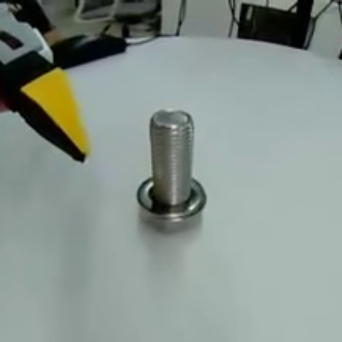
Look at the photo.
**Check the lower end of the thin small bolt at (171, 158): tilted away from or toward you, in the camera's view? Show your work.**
Ends: lower (172, 207); upper (170, 110)
Axis, upper to lower (right, down, forward): (0.01, 0.80, 0.60)
Result: Away.

